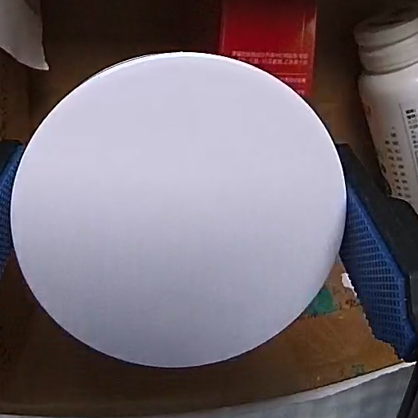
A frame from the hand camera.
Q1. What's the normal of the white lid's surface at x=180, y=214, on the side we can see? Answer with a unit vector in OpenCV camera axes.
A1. (0.17, 0.33, -0.93)

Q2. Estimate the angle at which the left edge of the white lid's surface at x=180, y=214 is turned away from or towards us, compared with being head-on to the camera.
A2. 7 degrees towards us

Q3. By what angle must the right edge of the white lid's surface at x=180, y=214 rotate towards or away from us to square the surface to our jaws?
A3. turn it 5 degrees towards us

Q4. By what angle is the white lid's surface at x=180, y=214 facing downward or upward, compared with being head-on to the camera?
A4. 20 degrees downward

